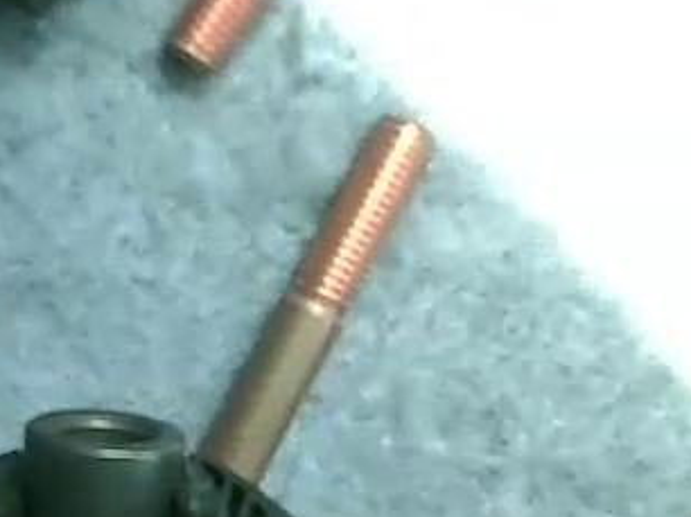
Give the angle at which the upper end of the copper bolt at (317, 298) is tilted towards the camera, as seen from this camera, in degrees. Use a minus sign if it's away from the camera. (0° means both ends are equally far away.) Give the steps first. Ends: upper (411, 120); lower (228, 470)
Axis, lower to upper (right, down, forward): x=0.45, y=-0.89, z=0.08
Result: -2
